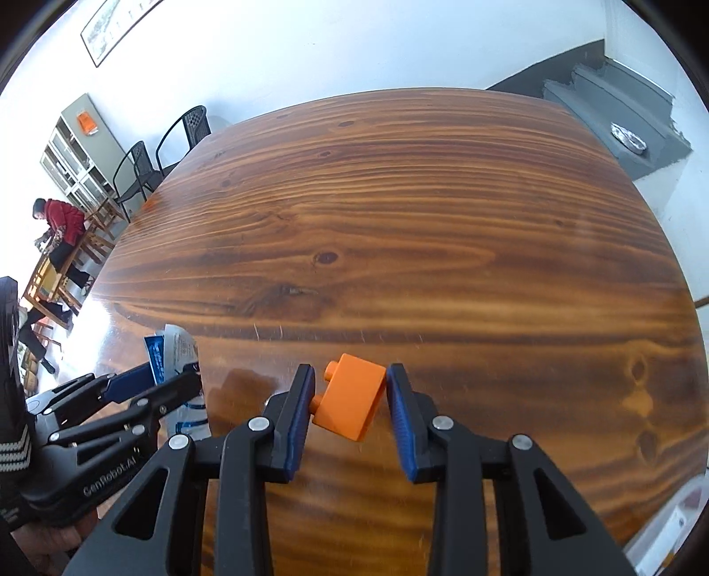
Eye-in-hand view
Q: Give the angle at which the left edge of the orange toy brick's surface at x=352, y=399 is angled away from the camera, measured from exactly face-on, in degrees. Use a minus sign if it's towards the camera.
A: 3
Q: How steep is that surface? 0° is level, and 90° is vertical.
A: 11°.
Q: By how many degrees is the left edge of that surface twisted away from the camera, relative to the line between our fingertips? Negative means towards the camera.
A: 3
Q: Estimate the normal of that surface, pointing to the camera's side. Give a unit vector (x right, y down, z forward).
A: [-0.04, -0.50, -0.86]
